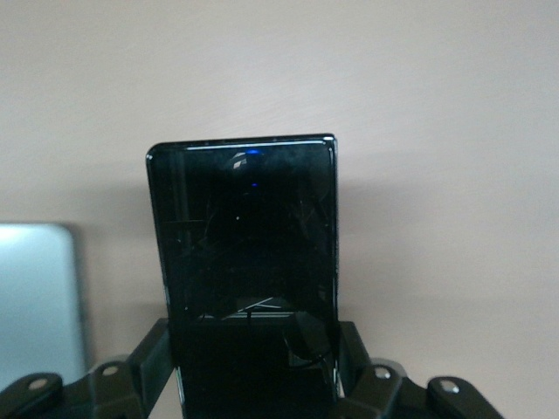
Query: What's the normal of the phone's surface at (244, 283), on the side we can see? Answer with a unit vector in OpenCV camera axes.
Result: (0.00, 0.19, -0.98)
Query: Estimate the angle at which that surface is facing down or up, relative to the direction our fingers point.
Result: 4° down
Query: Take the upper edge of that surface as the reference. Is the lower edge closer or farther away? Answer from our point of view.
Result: farther away
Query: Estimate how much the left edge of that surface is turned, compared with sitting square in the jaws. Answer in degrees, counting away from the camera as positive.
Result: 0
